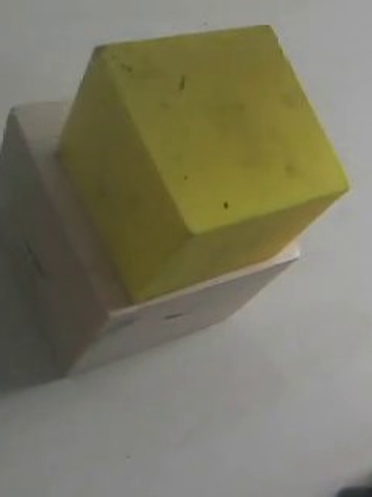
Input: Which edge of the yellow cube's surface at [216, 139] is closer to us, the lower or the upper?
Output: Lower
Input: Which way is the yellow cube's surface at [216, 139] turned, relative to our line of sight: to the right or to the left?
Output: Right
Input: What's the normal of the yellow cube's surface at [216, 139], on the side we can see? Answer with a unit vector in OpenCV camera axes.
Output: [0.30, -0.39, -0.87]
